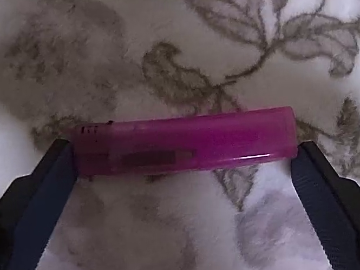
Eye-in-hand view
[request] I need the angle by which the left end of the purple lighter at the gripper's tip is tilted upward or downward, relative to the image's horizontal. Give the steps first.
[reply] Ends: left (68,153); right (296,130)
Result: down by 6 deg
